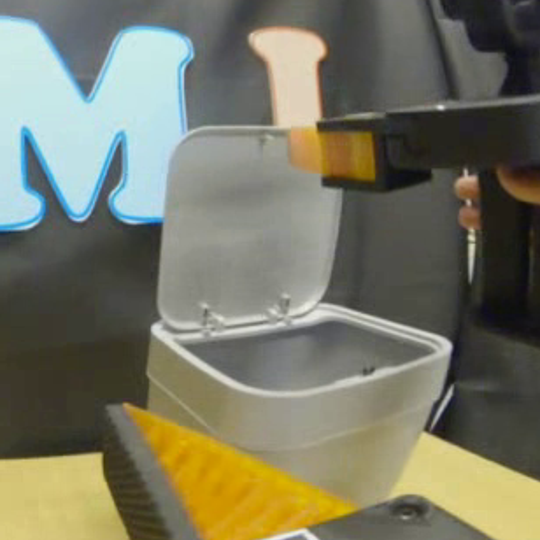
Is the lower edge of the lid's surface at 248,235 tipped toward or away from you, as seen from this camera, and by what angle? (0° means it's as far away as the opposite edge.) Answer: away by 10 degrees
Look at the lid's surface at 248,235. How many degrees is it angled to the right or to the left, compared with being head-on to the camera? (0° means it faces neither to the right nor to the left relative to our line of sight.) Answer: right by 32 degrees
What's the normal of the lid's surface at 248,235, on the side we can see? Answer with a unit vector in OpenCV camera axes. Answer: [0.56, 0.21, -0.80]
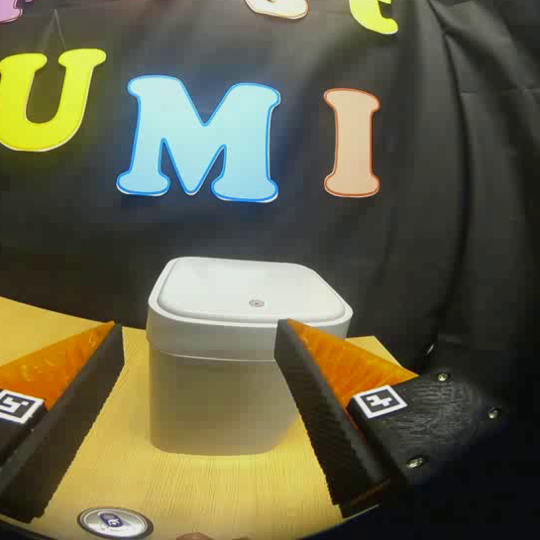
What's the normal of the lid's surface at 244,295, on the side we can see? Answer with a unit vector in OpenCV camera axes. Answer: [0.14, -0.94, -0.32]
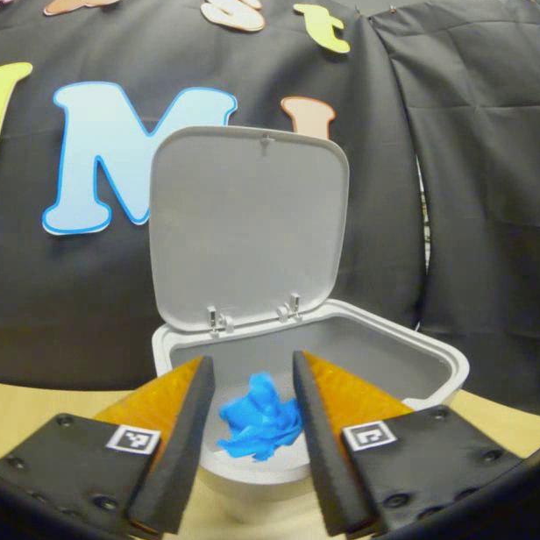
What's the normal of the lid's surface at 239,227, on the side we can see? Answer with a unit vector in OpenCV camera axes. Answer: [0.46, 0.30, -0.84]
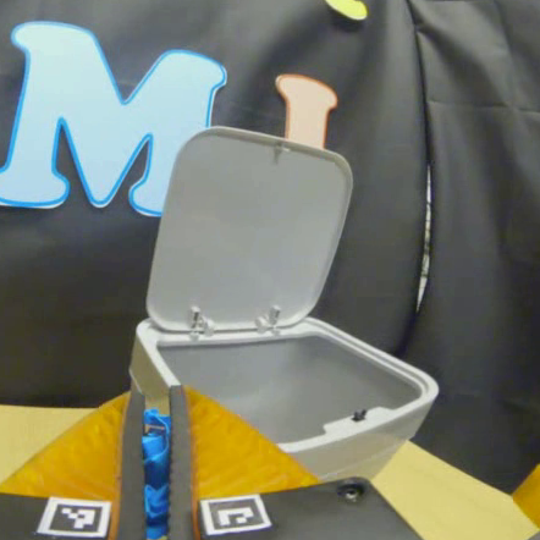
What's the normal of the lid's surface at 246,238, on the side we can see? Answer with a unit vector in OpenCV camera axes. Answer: [0.55, 0.32, -0.77]
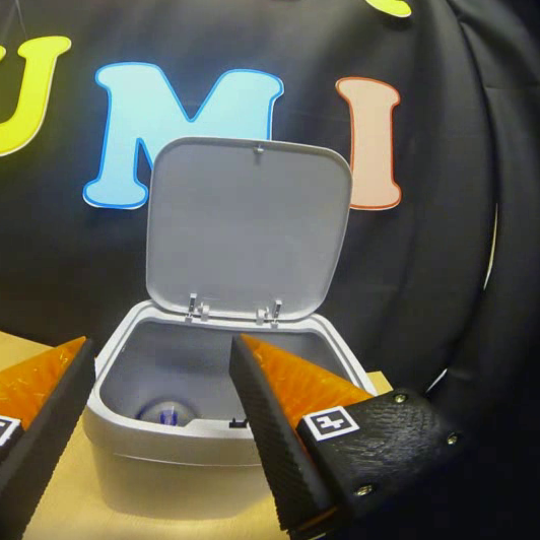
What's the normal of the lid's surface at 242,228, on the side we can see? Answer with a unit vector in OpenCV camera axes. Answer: [0.20, 0.43, -0.88]
